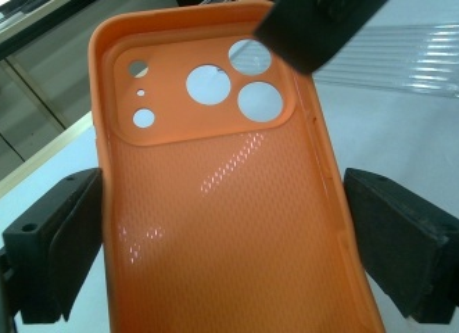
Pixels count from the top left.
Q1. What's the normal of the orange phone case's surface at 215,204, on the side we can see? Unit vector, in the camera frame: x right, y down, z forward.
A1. (0.13, -0.26, -0.96)

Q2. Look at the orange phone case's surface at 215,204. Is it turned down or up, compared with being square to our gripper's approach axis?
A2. Up

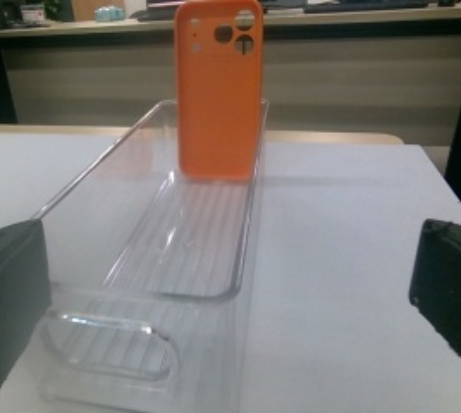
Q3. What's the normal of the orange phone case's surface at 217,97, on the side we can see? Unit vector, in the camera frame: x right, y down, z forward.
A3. (-0.11, 0.29, -0.95)

